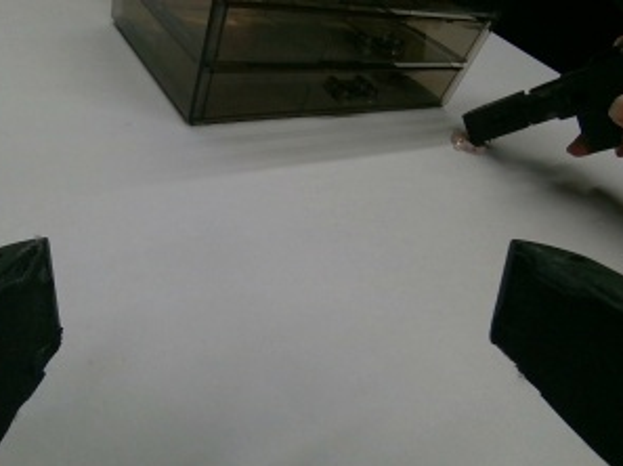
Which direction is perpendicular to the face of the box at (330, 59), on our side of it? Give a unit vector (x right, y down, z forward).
x=0.56, y=0.68, z=-0.47
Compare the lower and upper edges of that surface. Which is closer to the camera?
Upper
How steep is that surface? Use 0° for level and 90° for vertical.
88 degrees
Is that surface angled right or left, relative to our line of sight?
Right
